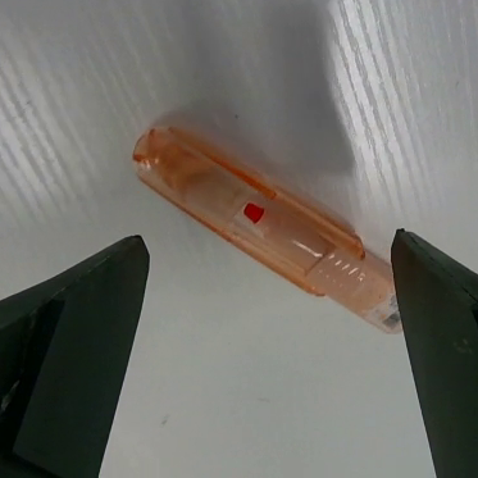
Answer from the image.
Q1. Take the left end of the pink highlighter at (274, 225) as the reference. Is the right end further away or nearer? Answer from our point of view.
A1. further away

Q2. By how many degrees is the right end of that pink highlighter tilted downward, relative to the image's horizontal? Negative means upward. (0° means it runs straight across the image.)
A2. 34

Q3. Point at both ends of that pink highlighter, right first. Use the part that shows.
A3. (410, 316) and (141, 136)

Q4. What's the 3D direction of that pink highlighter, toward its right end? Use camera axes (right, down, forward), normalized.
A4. [0.80, 0.51, 0.30]

